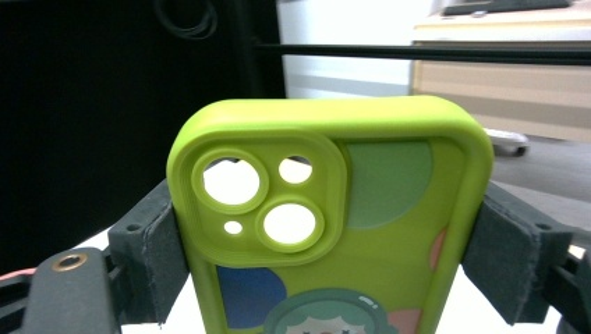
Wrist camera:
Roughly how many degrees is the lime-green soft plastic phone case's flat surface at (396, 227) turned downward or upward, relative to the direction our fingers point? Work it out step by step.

Normal (right, down, forward): (0.03, 0.43, -0.90)
Fingers: (-0.01, -0.31, 0.95)
Result: 8 degrees down.

